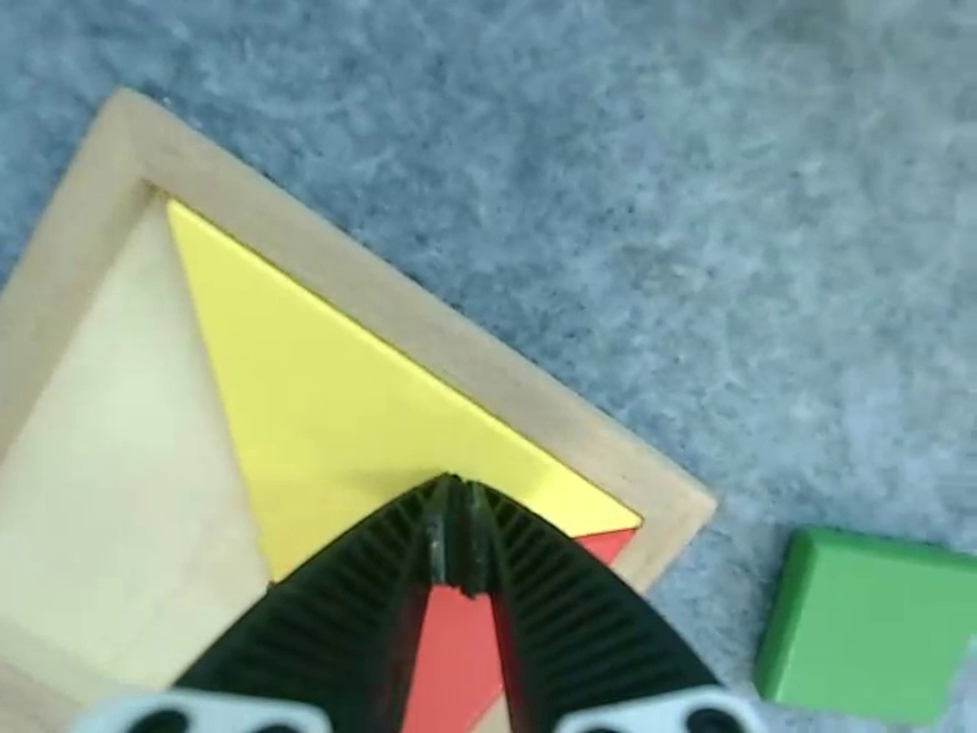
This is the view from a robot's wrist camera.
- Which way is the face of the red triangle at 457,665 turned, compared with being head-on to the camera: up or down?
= Down.
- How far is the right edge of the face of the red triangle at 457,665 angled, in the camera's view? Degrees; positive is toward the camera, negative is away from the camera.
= 2
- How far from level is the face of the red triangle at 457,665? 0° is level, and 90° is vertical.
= 3°.
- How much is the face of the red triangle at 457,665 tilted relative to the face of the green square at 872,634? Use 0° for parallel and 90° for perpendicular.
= 5°.
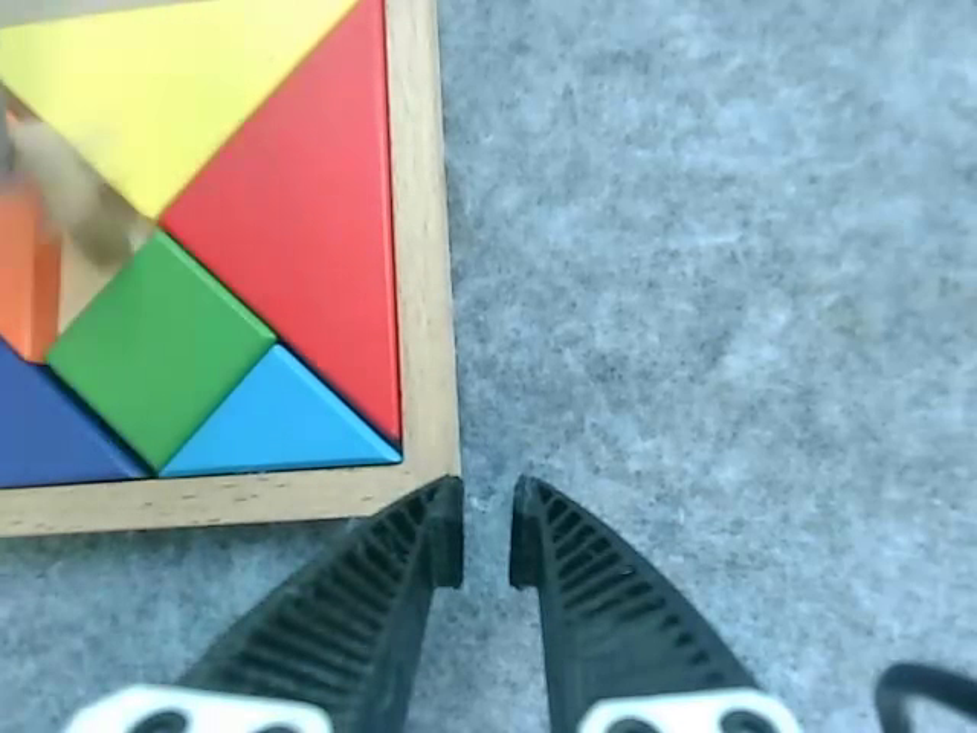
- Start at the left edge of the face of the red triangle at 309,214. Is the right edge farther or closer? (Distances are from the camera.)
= Closer.
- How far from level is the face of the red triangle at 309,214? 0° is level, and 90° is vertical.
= 0°.
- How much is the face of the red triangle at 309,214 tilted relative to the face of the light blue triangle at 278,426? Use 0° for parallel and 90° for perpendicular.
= 4°.
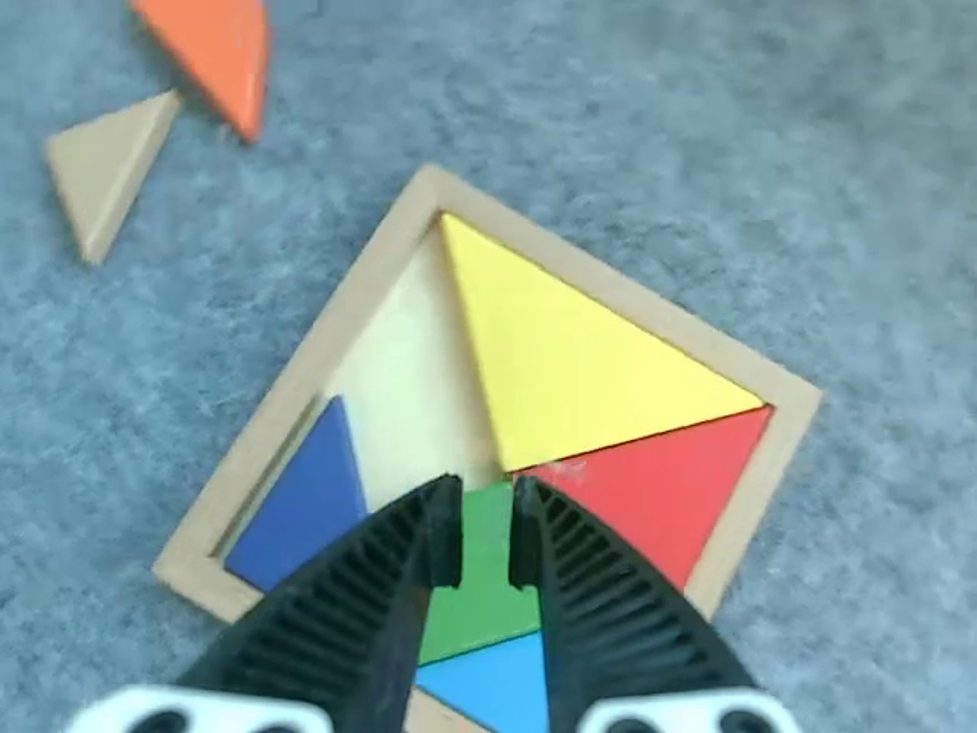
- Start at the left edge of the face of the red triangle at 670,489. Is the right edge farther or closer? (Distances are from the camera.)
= Farther.
